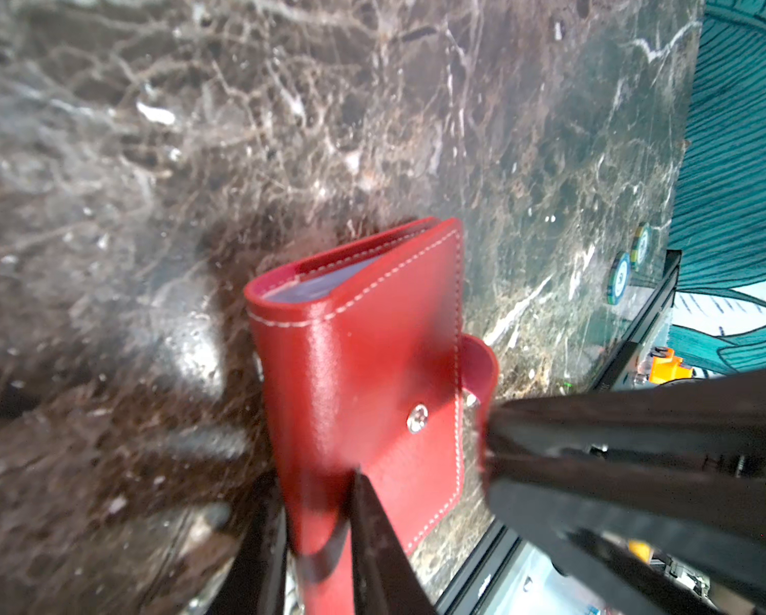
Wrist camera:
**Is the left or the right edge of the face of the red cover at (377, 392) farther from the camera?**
The right edge

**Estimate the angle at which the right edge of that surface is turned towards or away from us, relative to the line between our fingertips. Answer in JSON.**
{"direction": "away", "degrees": 38}

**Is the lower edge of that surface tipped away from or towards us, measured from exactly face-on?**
Away

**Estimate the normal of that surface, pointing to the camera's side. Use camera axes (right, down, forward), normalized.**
(0.76, 0.22, -0.61)

